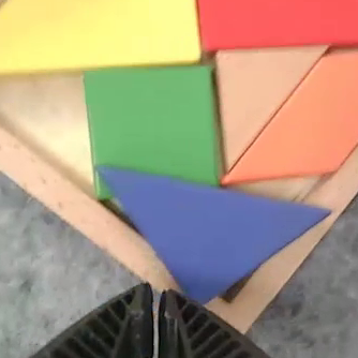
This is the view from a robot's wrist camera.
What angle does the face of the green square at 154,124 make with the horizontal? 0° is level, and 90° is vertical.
3°

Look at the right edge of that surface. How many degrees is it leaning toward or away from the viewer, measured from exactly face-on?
Away from the viewer by 3°

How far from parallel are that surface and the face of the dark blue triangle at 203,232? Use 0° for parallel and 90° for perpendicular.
3°

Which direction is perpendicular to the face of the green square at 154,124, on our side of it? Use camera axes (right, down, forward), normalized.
x=0.09, y=-0.01, z=-1.00

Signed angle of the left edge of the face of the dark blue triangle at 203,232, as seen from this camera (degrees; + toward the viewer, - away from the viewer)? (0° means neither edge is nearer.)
10

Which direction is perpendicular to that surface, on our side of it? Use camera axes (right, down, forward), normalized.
x=0.12, y=-0.06, z=-0.99

